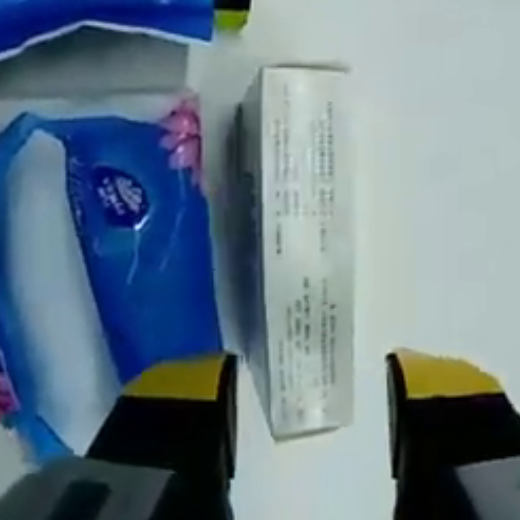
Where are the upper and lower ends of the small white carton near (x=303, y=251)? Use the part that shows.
(x=297, y=65) and (x=310, y=436)

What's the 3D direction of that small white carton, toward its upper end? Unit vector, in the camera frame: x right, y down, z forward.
(-0.04, -0.98, -0.20)

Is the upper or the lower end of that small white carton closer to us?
upper

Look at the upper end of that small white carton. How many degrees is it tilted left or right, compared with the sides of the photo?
left by 2°

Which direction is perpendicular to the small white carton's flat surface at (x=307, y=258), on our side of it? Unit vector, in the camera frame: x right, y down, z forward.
(0.22, 0.18, -0.96)

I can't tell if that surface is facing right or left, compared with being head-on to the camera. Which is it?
right

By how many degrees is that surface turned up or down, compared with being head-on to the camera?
down by 11°

